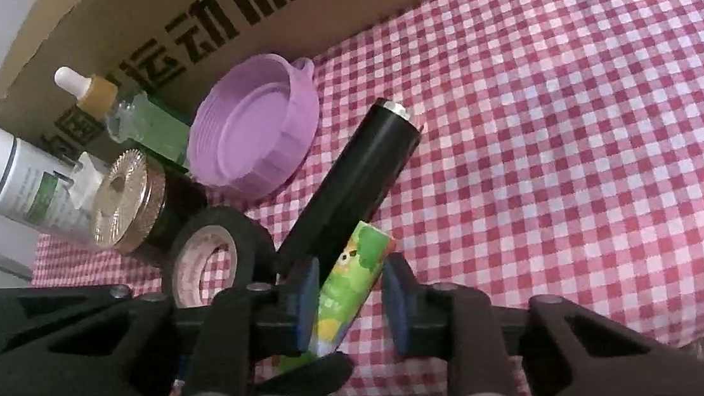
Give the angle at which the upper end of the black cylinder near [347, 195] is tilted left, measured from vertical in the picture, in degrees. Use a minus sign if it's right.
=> -38
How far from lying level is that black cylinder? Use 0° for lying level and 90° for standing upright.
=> 1 deg
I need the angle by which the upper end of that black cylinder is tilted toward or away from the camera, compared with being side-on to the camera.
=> 4 deg toward the camera
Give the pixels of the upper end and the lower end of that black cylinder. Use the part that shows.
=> [410, 112] and [283, 276]
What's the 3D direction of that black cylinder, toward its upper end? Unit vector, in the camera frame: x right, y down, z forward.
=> (0.61, -0.79, -0.06)
